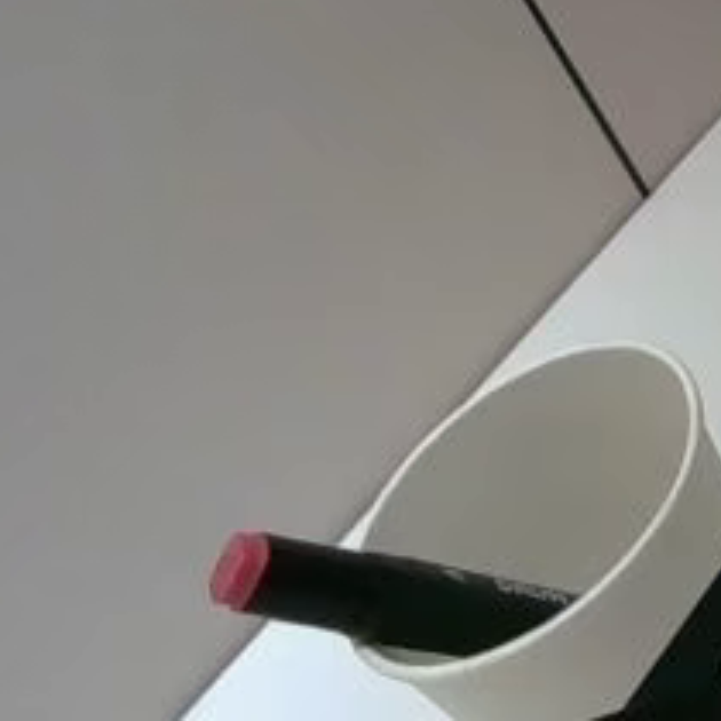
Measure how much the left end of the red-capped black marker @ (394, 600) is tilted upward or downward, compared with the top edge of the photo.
10° up
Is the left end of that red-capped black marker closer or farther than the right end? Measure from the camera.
closer
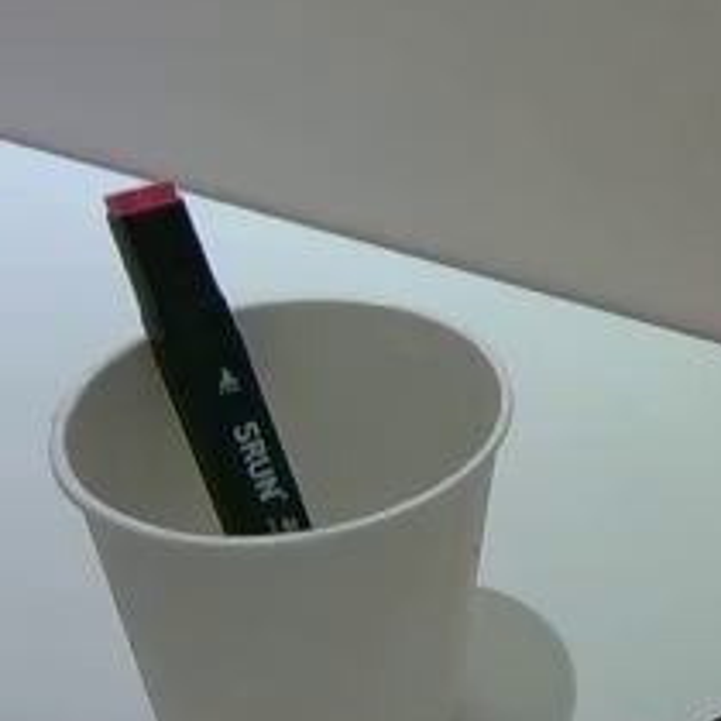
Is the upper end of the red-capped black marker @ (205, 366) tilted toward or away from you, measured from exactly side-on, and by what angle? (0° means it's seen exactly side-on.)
7° toward
